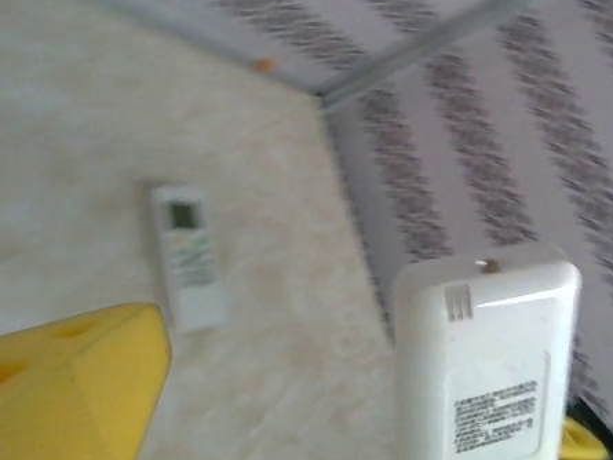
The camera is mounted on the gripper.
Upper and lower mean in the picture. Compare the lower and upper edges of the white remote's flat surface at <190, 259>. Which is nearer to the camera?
lower
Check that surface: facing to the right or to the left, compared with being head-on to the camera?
right
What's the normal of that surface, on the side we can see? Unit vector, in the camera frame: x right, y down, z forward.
x=0.78, y=-0.34, z=-0.53
